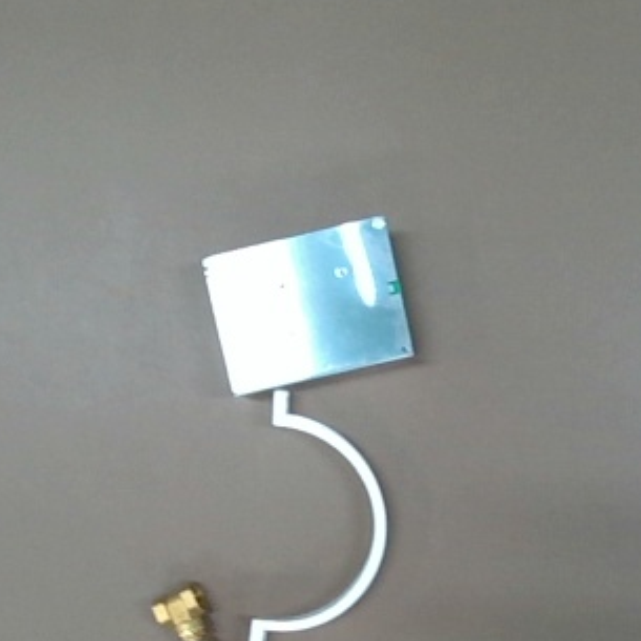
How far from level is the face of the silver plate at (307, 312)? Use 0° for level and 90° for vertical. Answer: 2°
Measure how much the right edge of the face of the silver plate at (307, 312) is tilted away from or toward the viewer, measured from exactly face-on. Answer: Toward the viewer by 3°
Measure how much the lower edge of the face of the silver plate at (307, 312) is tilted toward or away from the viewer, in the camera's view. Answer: Toward the viewer by 4°
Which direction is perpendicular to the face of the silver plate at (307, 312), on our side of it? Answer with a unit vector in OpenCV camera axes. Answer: x=-0.04, y=-0.06, z=-1.00
